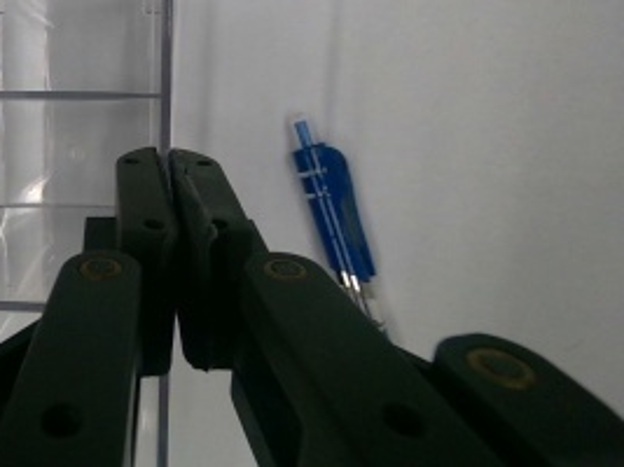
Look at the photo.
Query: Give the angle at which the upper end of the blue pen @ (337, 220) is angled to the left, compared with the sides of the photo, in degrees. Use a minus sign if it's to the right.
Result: 19
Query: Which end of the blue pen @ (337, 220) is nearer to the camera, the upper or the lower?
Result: The upper end.
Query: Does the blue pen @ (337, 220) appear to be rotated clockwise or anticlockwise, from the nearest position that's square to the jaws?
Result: Anticlockwise.
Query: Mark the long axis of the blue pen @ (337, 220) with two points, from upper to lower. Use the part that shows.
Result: (302, 117) and (373, 329)
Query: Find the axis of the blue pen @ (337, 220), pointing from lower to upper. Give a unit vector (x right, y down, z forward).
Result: [-0.29, -0.92, -0.28]
